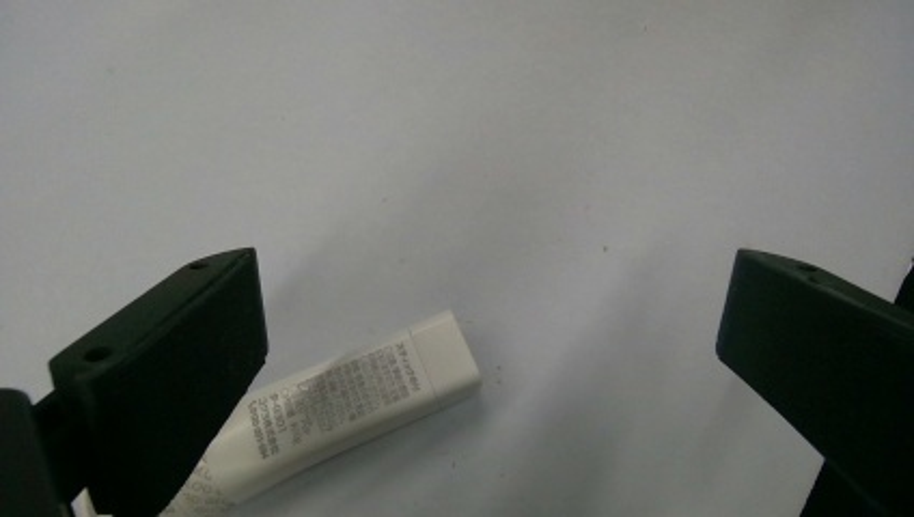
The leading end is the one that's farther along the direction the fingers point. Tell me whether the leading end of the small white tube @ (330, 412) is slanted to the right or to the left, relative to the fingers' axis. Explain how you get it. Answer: Ends: right (467, 344); left (157, 499)
Axis, left to right (right, down, forward): (0.89, -0.42, 0.17)
Fingers: (0.00, -0.30, 0.95)
Result: Right.
